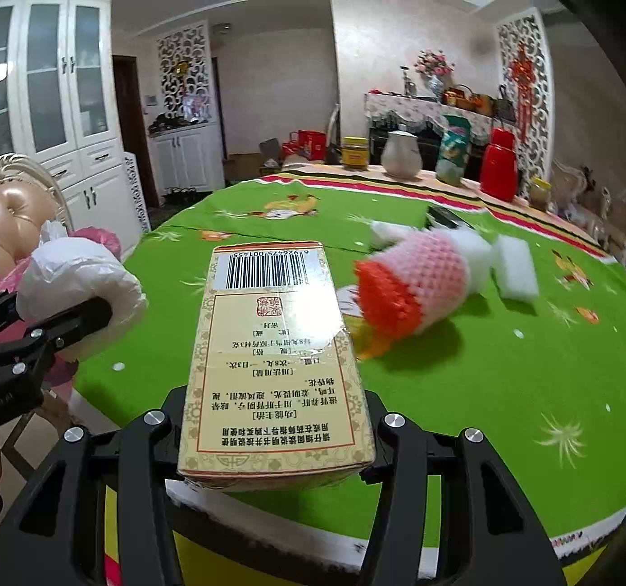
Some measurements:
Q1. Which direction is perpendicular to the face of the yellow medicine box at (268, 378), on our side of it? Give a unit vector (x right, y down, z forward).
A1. (0.07, -0.71, -0.70)

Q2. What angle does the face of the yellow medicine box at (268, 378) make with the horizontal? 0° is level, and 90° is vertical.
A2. 10°

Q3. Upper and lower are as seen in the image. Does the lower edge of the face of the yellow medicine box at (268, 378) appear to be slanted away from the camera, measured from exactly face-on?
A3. no

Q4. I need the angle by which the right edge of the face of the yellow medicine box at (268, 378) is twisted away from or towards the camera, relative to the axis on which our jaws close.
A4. 2° towards

